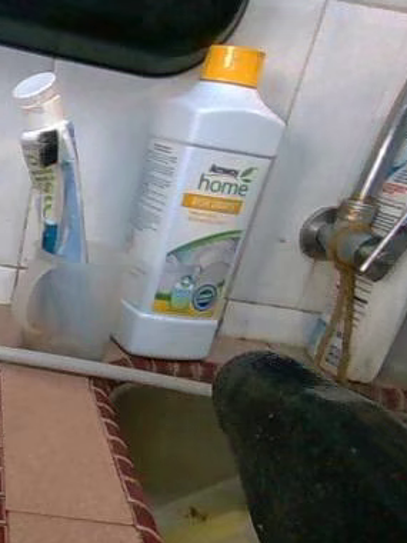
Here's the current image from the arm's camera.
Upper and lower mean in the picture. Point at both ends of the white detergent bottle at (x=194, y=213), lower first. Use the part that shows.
(x=153, y=358) and (x=241, y=47)
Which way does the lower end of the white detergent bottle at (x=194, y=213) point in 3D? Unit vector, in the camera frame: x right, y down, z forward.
[-0.25, 0.95, 0.17]
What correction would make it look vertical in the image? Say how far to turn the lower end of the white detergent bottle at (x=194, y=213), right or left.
turn it right by 16°
